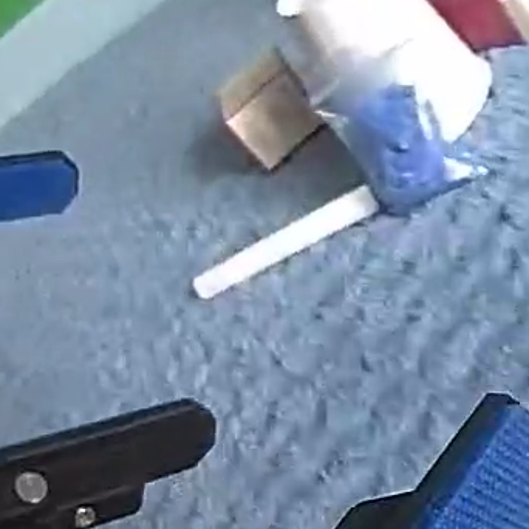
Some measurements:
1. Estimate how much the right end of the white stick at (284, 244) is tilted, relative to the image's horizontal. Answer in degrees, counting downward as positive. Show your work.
Ends: right (375, 197); left (194, 291)
Result: -28
